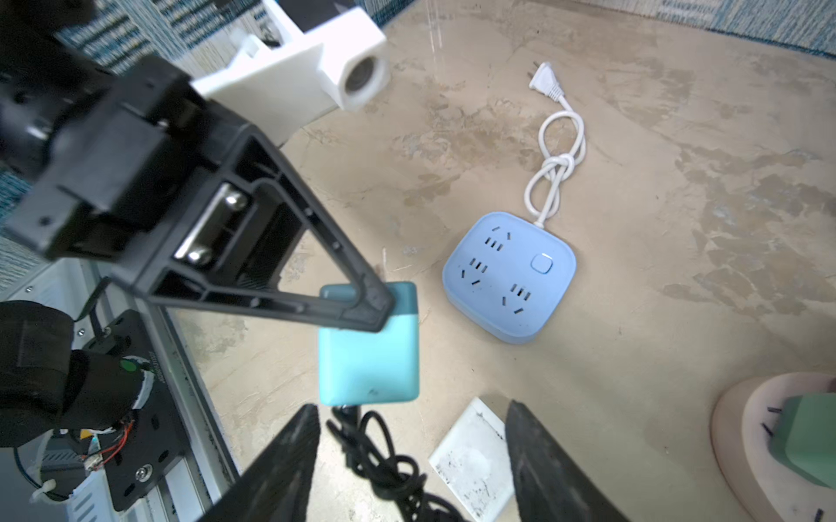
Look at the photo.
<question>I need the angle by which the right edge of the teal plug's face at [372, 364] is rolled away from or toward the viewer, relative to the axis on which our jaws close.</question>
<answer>3° away</answer>
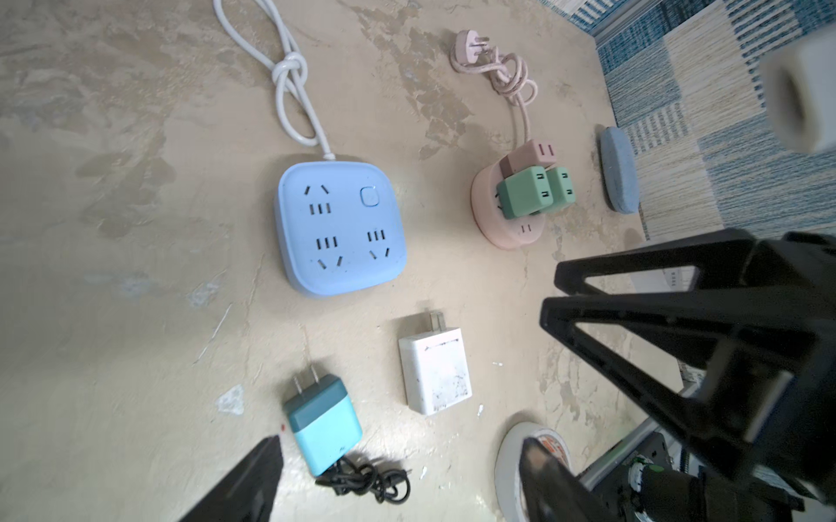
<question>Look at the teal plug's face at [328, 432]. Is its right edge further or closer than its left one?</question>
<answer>further</answer>
